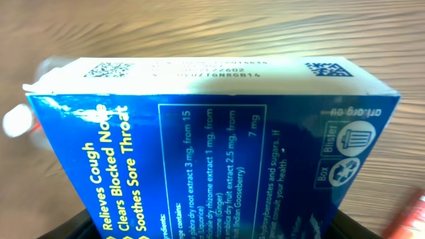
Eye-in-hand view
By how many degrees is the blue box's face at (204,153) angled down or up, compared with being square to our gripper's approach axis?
1 degree down
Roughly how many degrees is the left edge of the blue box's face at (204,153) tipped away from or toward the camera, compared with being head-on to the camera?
3 degrees away
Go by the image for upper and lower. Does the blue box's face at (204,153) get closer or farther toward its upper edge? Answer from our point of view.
Closer
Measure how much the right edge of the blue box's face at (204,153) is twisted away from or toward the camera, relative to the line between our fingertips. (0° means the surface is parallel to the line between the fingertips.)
0 degrees
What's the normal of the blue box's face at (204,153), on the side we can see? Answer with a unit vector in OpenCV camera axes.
(-0.01, 0.44, -0.90)
